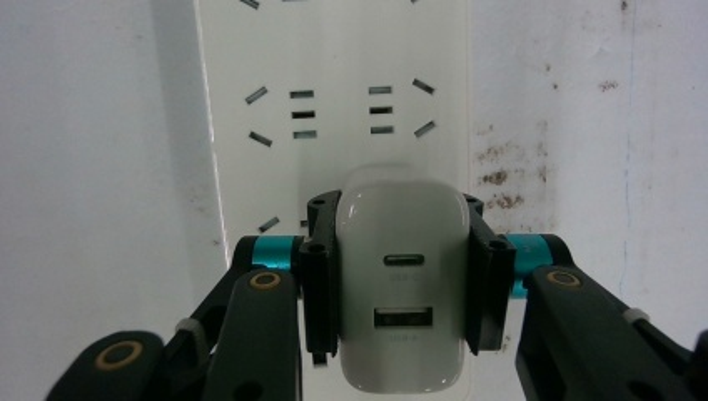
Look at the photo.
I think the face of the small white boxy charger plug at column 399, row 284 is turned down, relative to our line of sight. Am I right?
Yes
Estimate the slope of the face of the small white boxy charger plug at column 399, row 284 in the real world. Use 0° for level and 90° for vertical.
3 degrees
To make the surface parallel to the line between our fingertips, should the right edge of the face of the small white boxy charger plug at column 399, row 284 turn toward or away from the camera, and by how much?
Turn it 1 degree toward the camera
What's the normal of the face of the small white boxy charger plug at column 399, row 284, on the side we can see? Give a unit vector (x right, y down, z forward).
[0.02, 0.16, -0.99]
